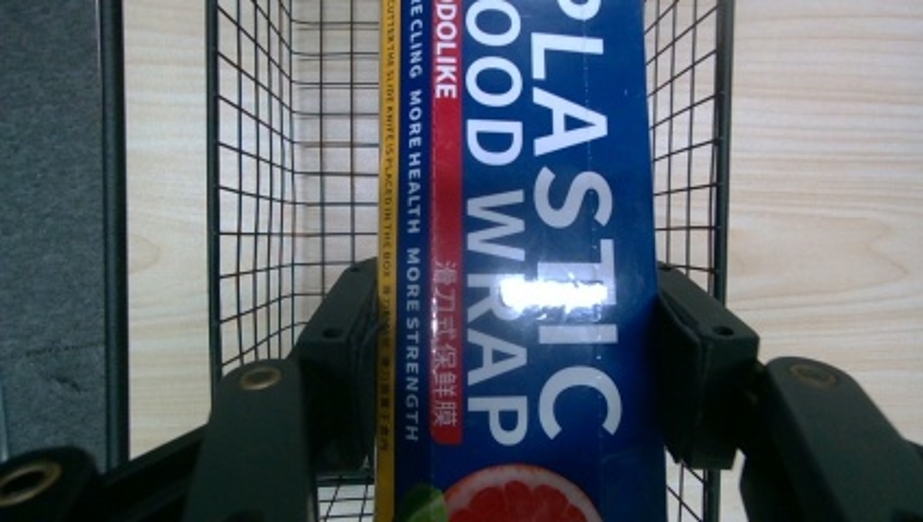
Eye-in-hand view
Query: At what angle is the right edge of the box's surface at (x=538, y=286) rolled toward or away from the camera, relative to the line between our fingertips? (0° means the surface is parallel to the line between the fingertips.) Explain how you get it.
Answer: Normal (right, down, forward): x=0.13, y=-0.17, z=-0.98
Line between the fingertips: x=1.00, y=0.00, z=0.00
Result: 7 degrees away from the camera
